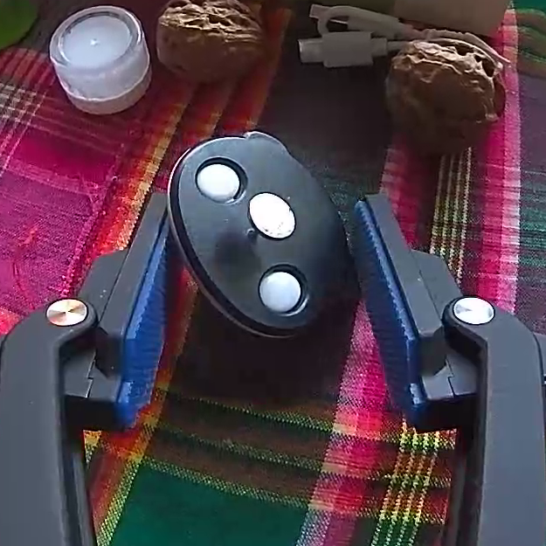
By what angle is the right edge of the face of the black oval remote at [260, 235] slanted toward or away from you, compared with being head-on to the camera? away from me by 26 degrees
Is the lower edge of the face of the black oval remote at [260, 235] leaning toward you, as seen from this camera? yes
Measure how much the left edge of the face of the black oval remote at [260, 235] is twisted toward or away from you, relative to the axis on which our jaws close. toward me by 24 degrees
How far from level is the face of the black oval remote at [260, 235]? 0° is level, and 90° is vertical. 24 degrees
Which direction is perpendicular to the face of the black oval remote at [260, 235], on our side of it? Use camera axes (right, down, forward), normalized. x=0.42, y=-0.31, z=-0.85
